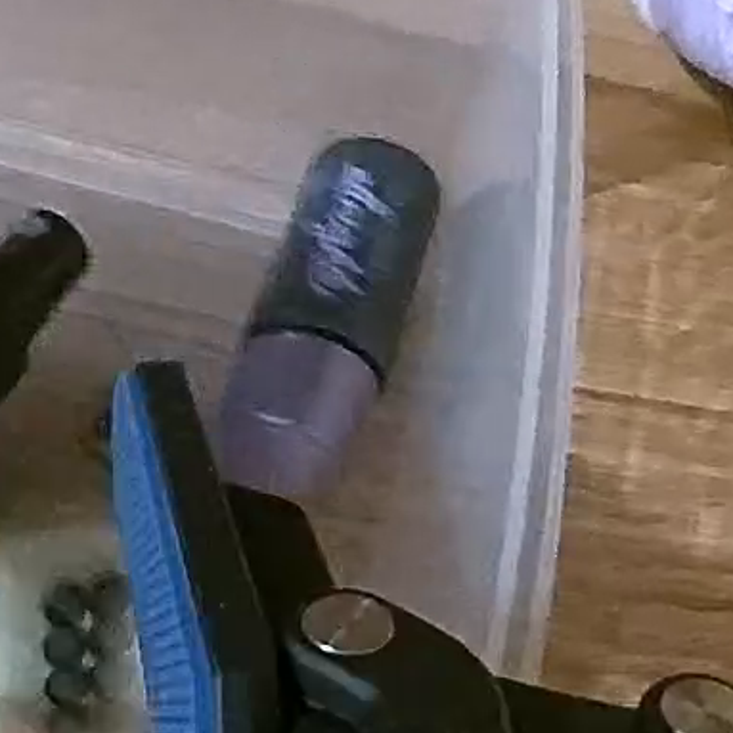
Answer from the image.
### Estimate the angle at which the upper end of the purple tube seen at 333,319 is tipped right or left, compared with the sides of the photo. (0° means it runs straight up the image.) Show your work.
Ends: upper 394,142; lower 265,494
Result: Right by 20°

